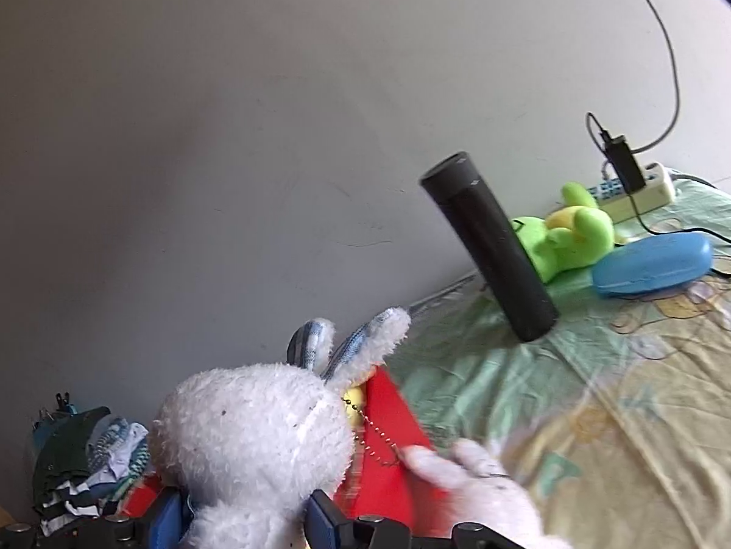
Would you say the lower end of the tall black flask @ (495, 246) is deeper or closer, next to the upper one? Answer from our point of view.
deeper
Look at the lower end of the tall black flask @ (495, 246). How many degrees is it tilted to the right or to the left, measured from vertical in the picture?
to the right by 30 degrees
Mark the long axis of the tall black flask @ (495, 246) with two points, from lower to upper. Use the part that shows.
(542, 335) and (440, 162)
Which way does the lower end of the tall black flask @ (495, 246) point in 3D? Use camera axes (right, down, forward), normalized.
(0.58, 0.79, 0.20)
